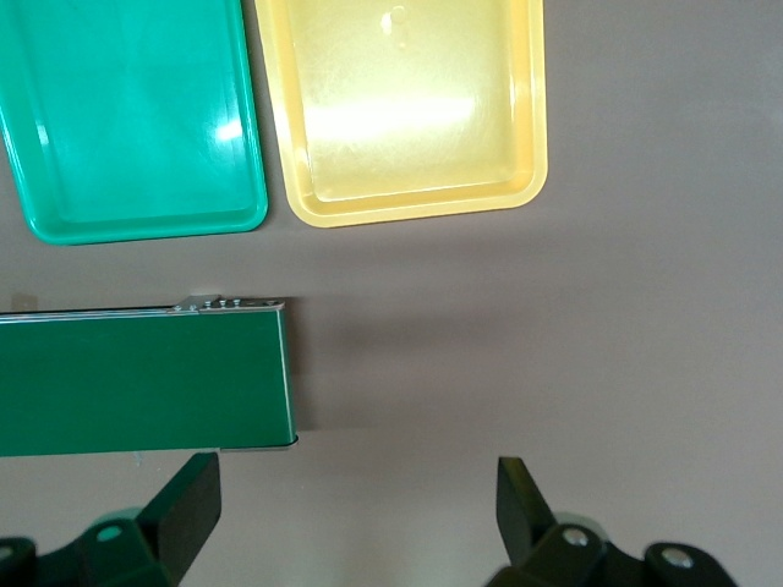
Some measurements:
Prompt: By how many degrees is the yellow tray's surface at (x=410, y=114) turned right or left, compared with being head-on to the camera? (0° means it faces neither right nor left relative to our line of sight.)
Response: 2 degrees right

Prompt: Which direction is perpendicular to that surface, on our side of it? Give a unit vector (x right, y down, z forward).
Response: (0.00, 0.26, -0.97)

